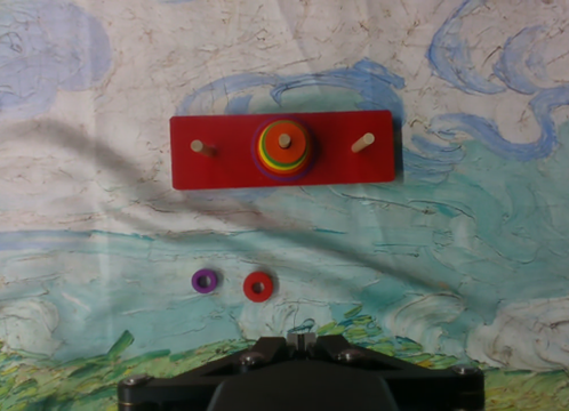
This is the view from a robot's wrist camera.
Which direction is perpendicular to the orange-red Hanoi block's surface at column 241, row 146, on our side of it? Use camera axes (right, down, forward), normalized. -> x=0.00, y=-0.03, z=-1.00
